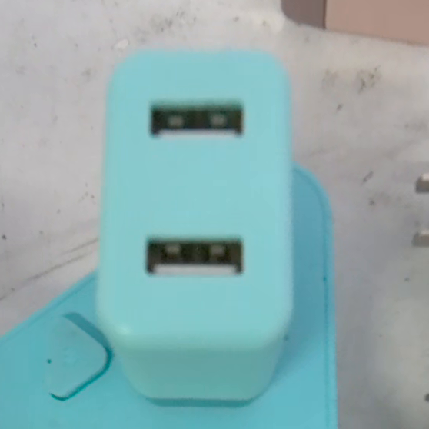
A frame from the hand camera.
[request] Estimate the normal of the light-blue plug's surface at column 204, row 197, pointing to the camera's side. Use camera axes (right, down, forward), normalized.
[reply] x=-0.02, y=-0.45, z=-0.89
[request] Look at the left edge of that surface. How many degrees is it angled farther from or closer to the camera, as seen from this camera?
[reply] Farther from the camera by 2 degrees
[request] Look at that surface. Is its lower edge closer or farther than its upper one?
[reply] Closer
